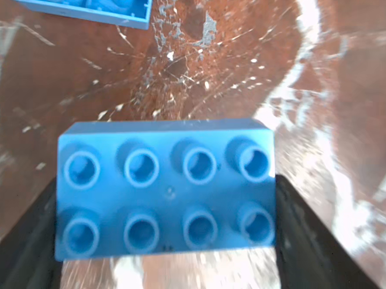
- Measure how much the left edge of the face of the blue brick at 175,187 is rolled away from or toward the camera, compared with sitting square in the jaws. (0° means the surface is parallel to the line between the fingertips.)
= 4° toward the camera
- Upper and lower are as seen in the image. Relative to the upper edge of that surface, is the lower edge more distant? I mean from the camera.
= yes
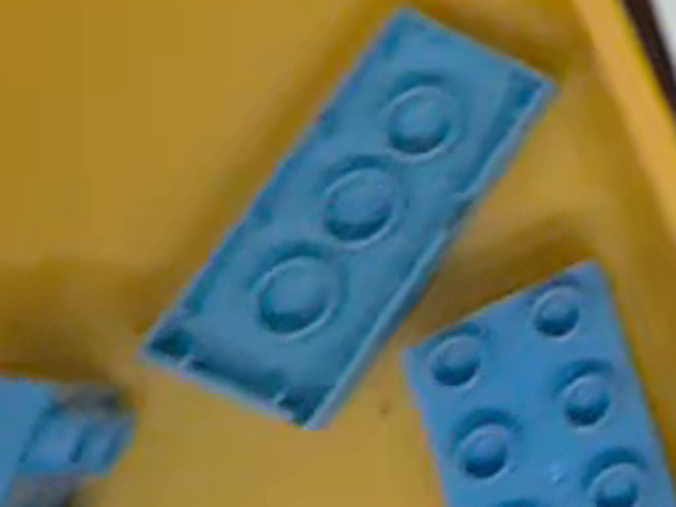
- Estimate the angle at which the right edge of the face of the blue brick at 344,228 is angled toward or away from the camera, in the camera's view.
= 11° toward the camera
